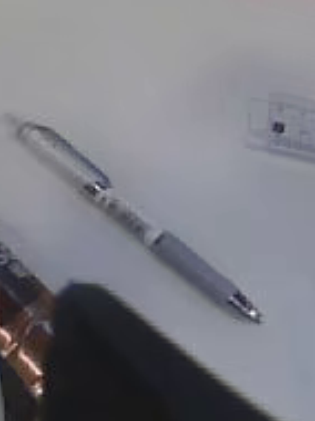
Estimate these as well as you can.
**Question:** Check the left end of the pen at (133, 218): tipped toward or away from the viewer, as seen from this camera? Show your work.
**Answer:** Ends: left (21, 122); right (256, 324)
Axis, right to left (right, down, forward): [-0.74, -0.66, 0.15]
Result: Away.

